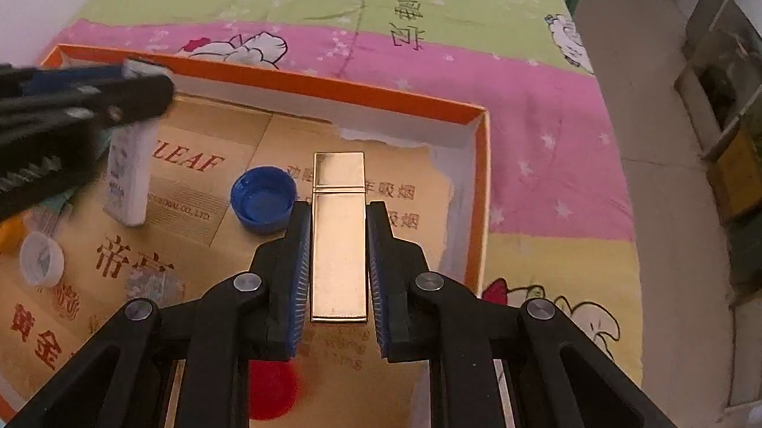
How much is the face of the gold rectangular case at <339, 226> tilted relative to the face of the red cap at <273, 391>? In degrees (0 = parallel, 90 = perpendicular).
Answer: 9 degrees
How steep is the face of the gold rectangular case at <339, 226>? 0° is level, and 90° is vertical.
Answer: 1 degree
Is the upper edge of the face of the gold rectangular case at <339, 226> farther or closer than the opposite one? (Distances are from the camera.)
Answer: Farther
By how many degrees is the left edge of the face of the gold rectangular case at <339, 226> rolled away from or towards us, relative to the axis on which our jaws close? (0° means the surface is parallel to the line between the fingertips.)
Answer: Away from us by 2 degrees
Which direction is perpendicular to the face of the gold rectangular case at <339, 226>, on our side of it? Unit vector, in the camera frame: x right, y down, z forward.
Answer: x=0.06, y=-0.39, z=-0.92
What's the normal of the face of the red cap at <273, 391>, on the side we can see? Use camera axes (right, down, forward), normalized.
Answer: x=0.03, y=-0.25, z=-0.97
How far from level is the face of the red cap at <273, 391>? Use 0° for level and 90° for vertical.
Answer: 10 degrees
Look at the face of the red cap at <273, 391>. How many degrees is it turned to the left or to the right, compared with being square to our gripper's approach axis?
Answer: To the left by 6 degrees
